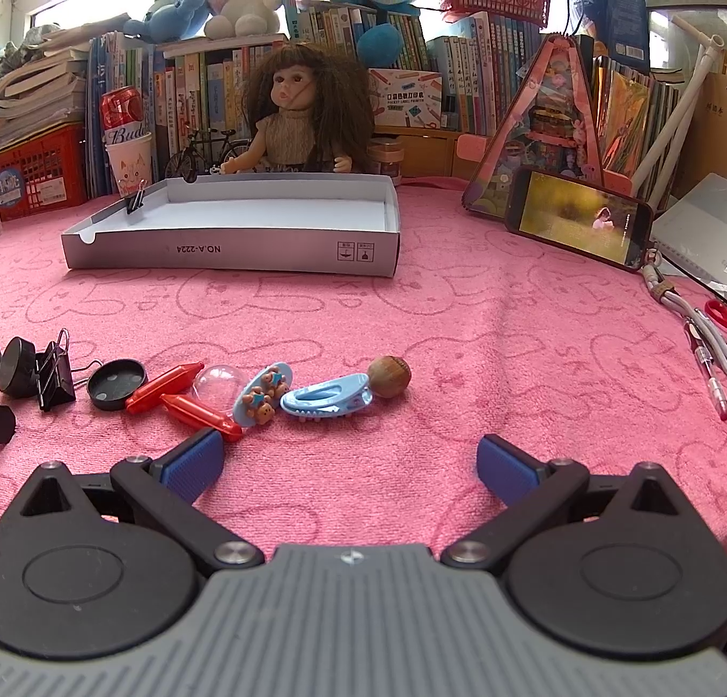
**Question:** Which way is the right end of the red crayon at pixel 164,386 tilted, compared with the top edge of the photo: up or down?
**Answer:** up

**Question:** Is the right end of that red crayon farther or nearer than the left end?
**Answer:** farther

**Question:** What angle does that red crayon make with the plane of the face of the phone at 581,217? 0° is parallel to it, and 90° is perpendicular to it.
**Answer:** 71°

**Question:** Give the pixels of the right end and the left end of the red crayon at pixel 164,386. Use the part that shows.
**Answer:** 203,364 and 125,408

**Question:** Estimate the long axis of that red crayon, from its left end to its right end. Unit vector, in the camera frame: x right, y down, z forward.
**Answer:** x=0.59, y=-0.42, z=0.69

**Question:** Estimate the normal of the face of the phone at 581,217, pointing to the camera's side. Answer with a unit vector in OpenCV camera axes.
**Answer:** x=-0.48, y=0.16, z=-0.86

